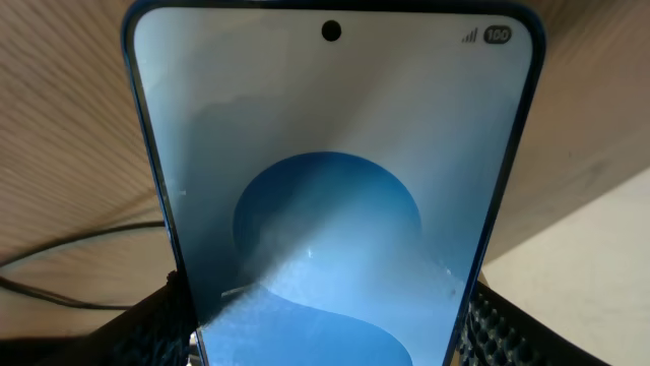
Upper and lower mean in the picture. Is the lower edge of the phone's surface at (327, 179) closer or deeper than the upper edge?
deeper
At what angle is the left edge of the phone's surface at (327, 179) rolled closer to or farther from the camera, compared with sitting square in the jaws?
1 deg farther from the camera
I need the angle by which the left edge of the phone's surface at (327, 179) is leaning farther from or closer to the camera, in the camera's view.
1 deg farther from the camera
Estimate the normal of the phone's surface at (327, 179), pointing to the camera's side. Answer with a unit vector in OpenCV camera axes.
(-0.03, 0.43, -0.90)
